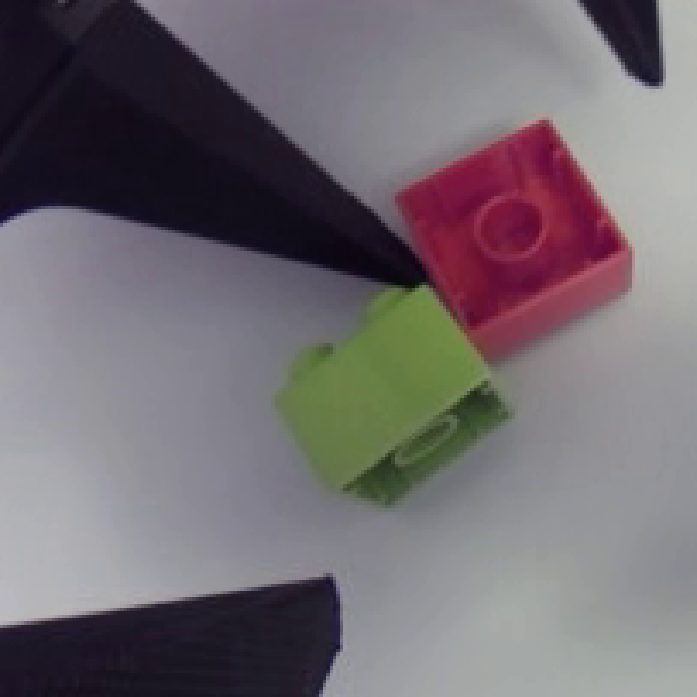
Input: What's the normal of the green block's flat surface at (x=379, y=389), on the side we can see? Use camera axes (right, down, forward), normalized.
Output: [-0.34, -0.21, -0.92]
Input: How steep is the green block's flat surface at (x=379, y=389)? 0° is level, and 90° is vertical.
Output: 4°.
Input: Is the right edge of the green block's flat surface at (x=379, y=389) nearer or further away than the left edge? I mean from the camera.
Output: Nearer.
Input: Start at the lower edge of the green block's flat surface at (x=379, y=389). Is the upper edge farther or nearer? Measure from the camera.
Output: Farther.
